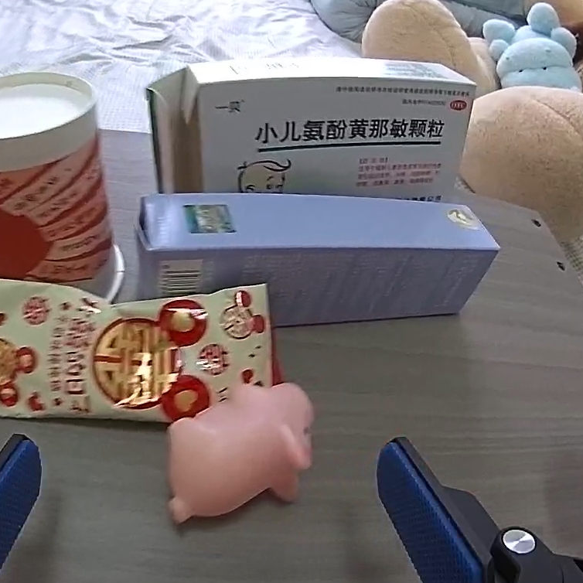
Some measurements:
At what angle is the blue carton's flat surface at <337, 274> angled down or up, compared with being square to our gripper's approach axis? 33° down
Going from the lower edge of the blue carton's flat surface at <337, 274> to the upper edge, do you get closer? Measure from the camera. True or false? True
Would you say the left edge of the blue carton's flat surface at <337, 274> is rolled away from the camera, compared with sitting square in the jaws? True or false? False
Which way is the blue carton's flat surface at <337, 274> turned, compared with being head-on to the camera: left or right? Right
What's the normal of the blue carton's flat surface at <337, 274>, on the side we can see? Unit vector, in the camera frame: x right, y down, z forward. [0.29, 0.71, -0.65]
